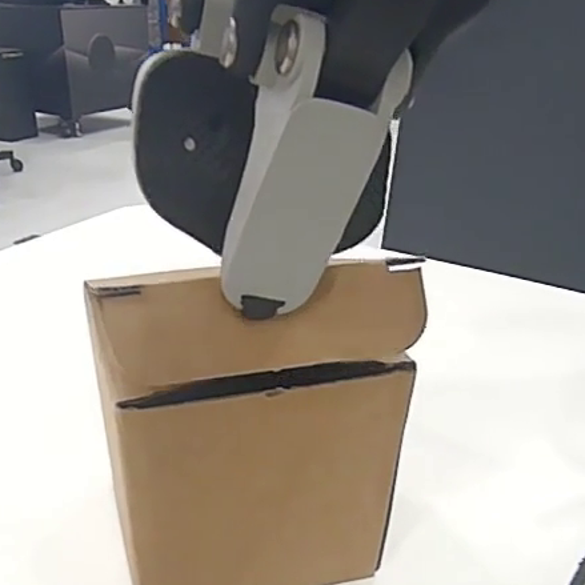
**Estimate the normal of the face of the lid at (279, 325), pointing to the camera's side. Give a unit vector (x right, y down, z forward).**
(0.32, 0.11, -0.94)

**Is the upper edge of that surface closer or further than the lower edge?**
Closer

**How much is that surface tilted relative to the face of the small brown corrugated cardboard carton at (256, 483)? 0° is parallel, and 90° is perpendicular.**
11°

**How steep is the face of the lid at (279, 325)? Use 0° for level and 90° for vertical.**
76°

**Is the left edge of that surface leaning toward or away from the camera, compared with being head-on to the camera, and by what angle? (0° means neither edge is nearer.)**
Toward by 18°

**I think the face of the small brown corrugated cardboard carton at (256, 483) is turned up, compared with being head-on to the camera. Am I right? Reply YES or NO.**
NO

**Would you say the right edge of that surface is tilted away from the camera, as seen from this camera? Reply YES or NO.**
YES

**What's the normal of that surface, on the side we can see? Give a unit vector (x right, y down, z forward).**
(0.31, 0.31, -0.90)

